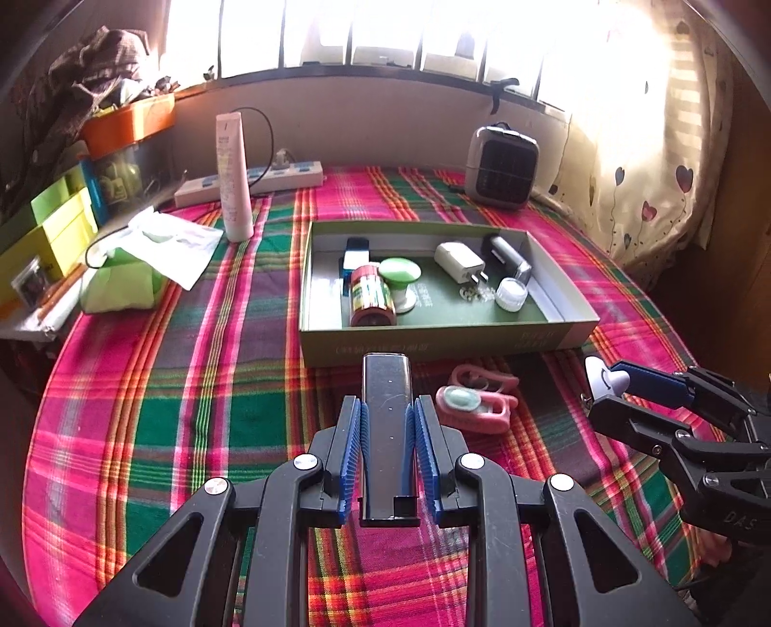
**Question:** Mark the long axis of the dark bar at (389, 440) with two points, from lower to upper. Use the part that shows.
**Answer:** (392, 527) and (385, 353)

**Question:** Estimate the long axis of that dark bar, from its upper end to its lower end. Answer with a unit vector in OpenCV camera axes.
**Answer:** x=0.03, y=0.75, z=-0.66

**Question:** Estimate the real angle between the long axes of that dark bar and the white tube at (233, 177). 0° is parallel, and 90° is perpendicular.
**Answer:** 81°

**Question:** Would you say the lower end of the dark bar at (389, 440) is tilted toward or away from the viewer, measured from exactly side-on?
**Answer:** toward

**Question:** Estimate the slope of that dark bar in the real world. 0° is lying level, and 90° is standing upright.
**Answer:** 5°

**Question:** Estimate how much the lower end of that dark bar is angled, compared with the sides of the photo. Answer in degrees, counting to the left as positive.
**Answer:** -2

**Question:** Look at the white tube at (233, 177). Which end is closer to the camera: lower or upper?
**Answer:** upper

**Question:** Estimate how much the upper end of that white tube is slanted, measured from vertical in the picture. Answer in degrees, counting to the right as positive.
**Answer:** -6

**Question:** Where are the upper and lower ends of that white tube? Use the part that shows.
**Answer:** (228, 112) and (242, 241)

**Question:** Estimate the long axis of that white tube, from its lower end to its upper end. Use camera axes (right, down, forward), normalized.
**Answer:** x=0.09, y=-0.76, z=-0.64

